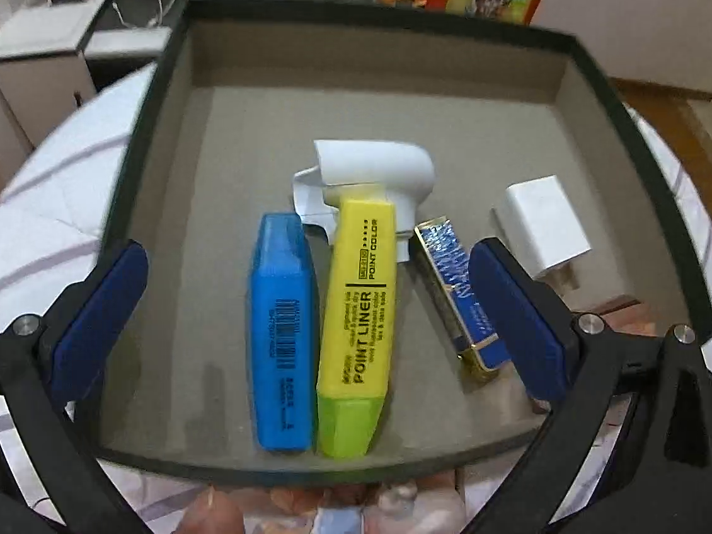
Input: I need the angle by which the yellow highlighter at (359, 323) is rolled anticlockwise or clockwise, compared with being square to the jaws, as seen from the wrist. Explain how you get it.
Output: Ends: upper (371, 183); lower (340, 459)
Axis, lower to upper (right, down, forward): [0.08, -1.00, -0.01]
Fingers: [-0.13, -0.58, 0.80]
Result: Clockwise by 7 deg
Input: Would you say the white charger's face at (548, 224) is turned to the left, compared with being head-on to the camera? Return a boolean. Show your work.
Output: Normal (right, down, forward): [0.17, -0.35, -0.92]
Result: False
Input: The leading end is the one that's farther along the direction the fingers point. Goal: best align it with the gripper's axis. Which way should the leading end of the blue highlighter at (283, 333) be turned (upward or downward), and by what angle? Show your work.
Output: Ends: upper (282, 212); lower (286, 452)
Axis, lower to upper (right, down, forward): [-0.09, -0.96, 0.26]
Fingers: [-0.13, -0.58, 0.80]
Result: Turn it down by 39 deg
